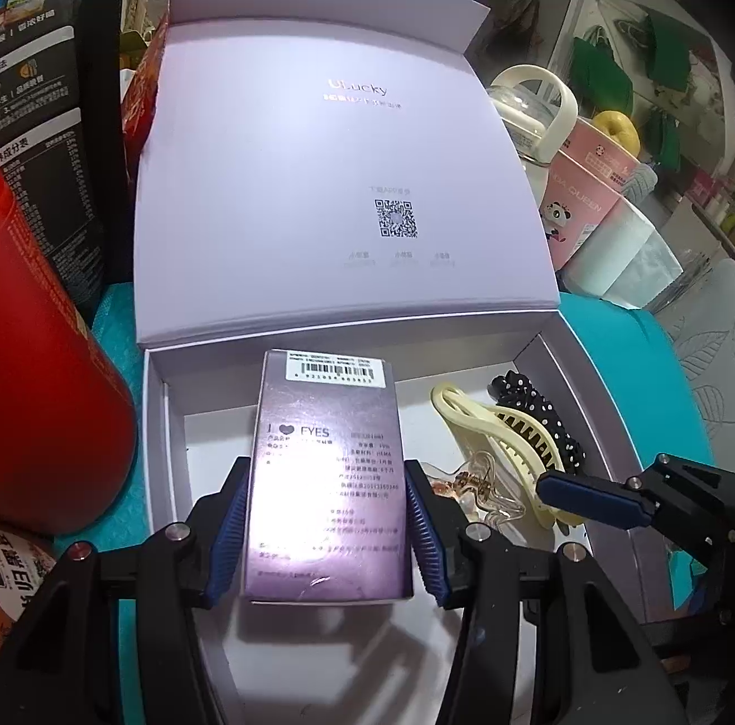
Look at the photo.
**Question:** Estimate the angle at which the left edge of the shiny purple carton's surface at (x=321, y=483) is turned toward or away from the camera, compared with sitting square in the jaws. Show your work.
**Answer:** Normal (right, down, forward): (0.26, -0.63, -0.73)
Line between the fingertips: (0.99, 0.01, 0.14)
Result: 8 degrees toward.

